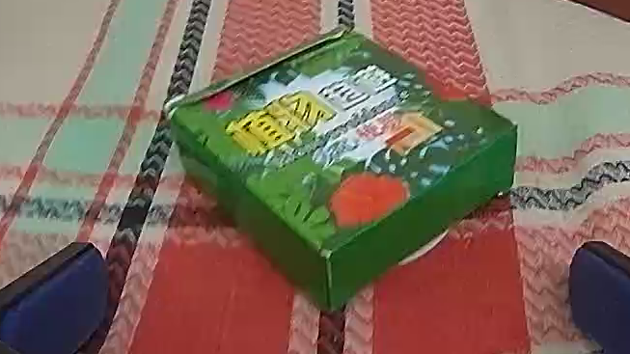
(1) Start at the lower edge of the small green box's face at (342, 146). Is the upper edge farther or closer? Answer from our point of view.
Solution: Farther.
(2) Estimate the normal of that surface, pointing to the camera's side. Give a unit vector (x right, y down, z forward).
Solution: x=-0.07, y=-0.68, z=-0.73
